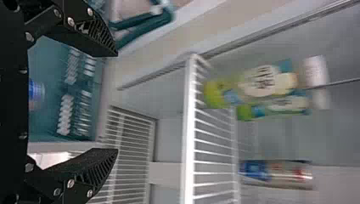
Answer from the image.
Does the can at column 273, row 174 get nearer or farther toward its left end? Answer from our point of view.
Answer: farther
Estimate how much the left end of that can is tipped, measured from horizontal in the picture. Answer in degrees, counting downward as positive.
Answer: -5
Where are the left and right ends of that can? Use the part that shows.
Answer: column 238, row 170 and column 312, row 177
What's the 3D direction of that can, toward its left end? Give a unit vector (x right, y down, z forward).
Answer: [-0.79, 0.13, 0.60]
